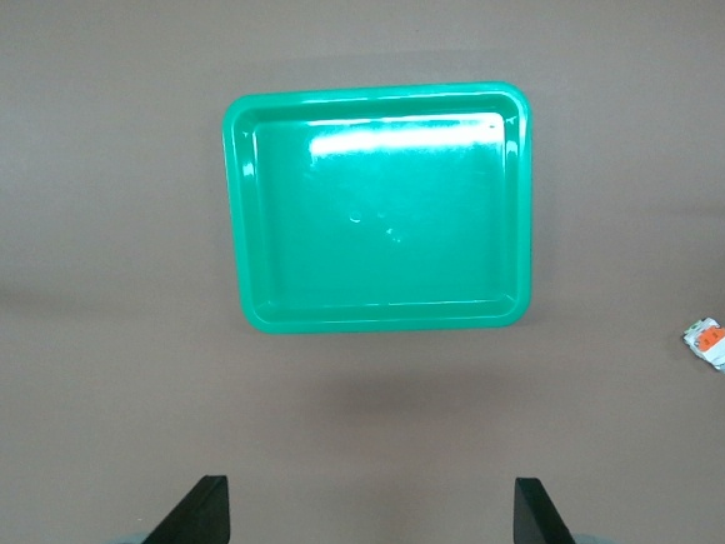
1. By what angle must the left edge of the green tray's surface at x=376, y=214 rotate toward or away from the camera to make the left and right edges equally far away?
turn it 5° toward the camera
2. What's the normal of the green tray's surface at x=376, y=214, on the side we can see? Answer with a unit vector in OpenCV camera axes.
[-0.12, 0.14, -0.98]
